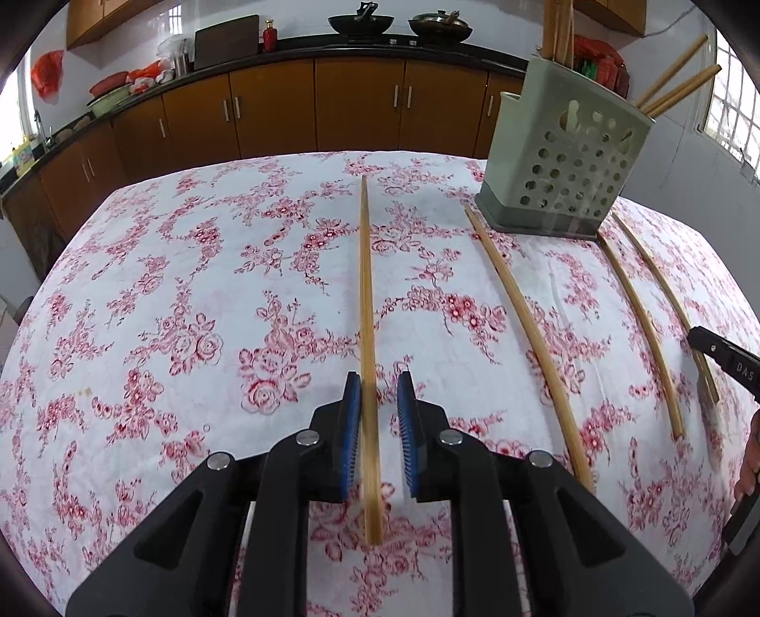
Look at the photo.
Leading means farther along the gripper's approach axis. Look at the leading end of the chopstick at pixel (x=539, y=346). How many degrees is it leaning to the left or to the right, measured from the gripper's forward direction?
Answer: 9 degrees to the left.
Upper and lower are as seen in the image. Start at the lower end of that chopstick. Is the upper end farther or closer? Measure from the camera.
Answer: Farther.
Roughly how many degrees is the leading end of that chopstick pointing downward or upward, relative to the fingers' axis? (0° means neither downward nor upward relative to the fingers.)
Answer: 37 degrees upward.
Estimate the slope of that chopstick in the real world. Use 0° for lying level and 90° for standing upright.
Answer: 0 degrees.
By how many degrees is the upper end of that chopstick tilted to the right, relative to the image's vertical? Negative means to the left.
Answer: -23
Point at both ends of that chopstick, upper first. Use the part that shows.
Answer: (x=465, y=206) and (x=587, y=495)
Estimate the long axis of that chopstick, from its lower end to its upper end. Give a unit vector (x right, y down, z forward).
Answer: (-0.13, -0.78, 0.61)
